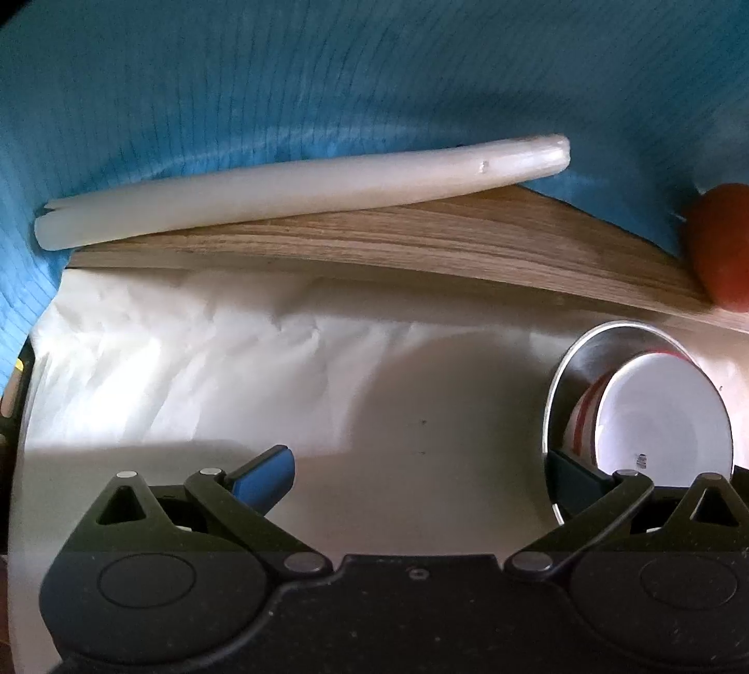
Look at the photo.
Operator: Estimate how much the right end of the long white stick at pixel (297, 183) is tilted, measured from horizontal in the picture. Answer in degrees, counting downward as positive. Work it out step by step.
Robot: Ends: right (569, 178); left (38, 250)
Result: -8
